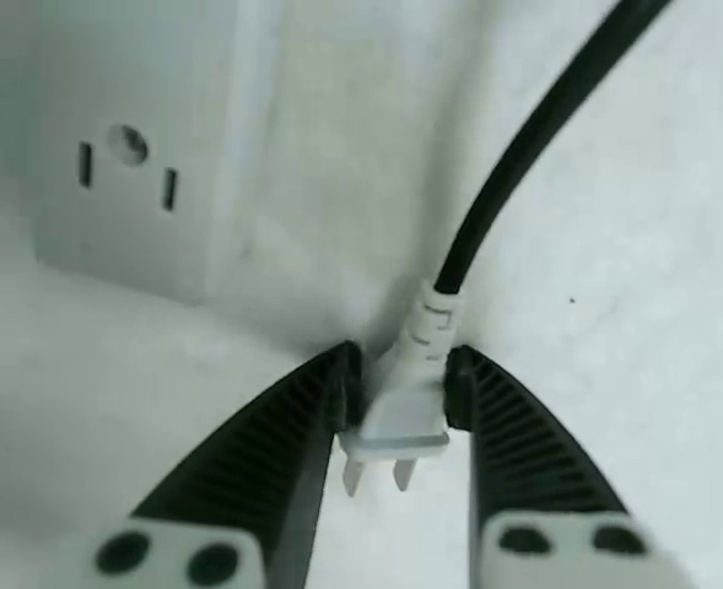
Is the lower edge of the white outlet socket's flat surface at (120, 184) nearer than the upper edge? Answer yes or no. No
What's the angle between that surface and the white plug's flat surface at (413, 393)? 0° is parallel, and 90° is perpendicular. 4 degrees
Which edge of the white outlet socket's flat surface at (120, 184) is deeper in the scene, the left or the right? Left
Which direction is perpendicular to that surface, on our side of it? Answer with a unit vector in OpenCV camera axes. [-0.09, 0.54, -0.83]
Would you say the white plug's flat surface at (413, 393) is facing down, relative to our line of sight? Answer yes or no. Yes
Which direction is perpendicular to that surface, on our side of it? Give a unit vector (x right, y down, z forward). [-0.02, 0.57, -0.82]
